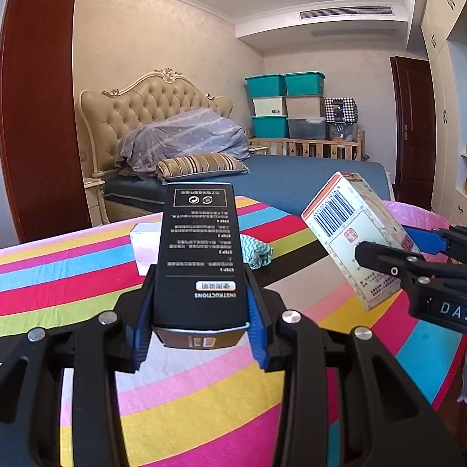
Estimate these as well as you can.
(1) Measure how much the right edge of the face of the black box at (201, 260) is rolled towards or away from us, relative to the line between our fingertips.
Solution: towards by 1°
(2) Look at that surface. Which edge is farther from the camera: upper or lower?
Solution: upper
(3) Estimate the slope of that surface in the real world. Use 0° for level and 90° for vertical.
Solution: 29°
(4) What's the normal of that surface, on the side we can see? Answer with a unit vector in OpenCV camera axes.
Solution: (0.10, -0.60, -0.79)
